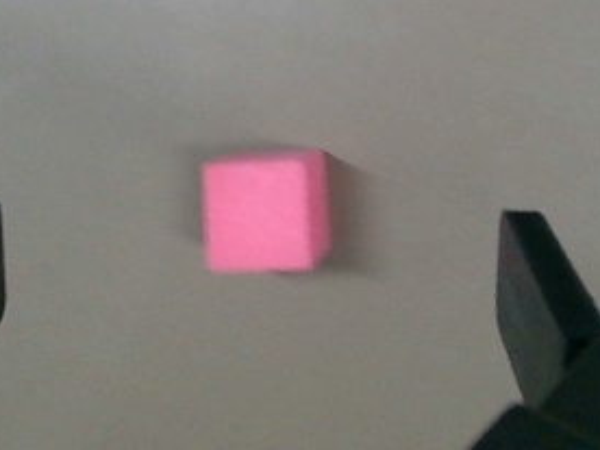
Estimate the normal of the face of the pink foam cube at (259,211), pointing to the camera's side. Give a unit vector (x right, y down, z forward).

(-0.22, 0.17, -0.96)

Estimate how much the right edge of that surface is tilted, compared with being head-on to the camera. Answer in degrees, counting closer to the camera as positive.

16

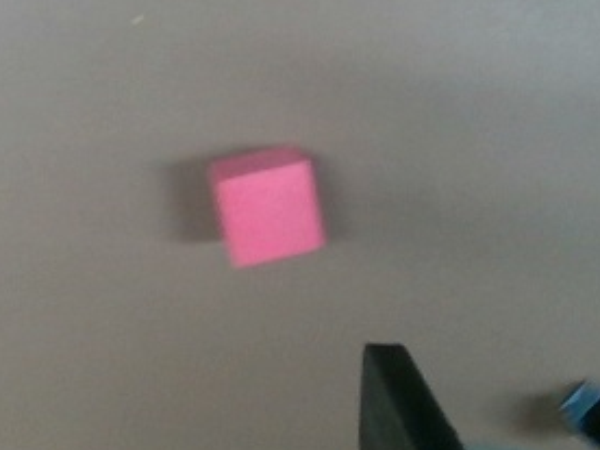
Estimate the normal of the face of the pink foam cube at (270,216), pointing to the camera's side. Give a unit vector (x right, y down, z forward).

(0.19, 0.28, -0.94)

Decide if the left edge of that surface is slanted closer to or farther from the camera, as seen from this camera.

Closer

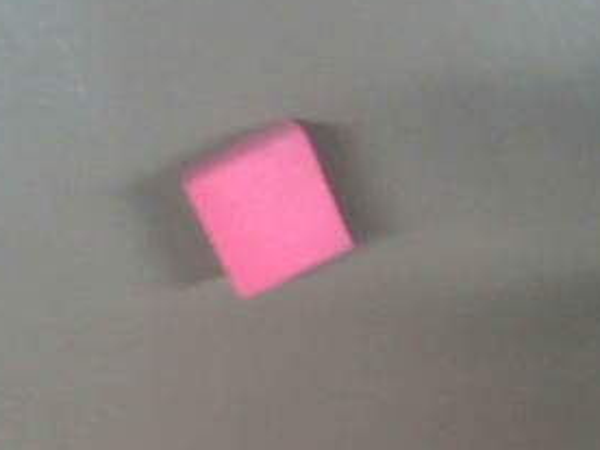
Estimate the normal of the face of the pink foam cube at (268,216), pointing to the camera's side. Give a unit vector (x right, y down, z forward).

(0.09, 0.17, -0.98)

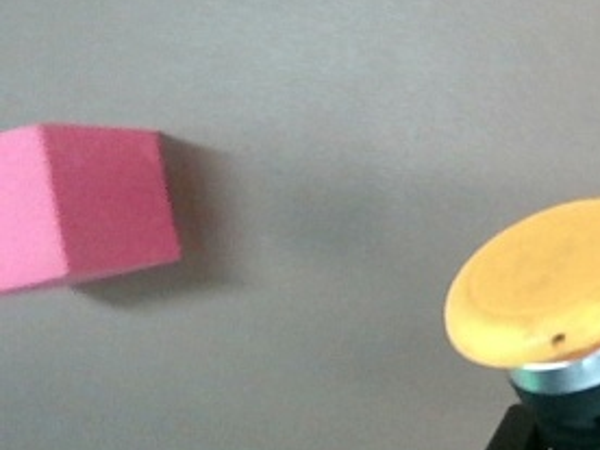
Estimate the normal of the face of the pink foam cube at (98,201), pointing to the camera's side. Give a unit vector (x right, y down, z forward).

(0.83, -0.19, -0.53)

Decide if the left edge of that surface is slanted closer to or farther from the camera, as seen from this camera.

Closer

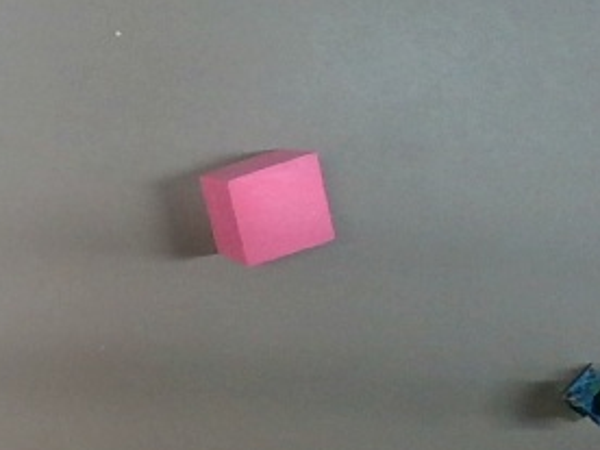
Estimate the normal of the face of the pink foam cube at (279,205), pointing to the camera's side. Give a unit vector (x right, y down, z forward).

(0.38, 0.12, -0.92)

